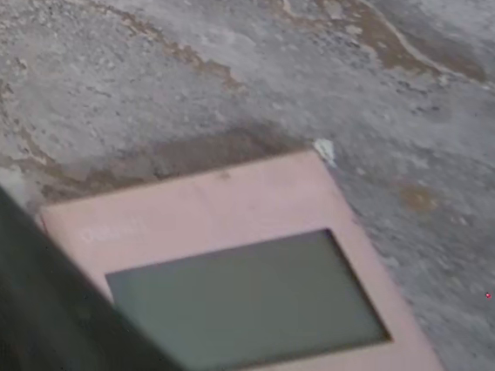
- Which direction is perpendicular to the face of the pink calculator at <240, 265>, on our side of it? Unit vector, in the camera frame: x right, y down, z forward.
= [0.47, -0.08, -0.88]
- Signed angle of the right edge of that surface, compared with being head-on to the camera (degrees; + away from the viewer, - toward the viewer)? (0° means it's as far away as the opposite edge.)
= 27
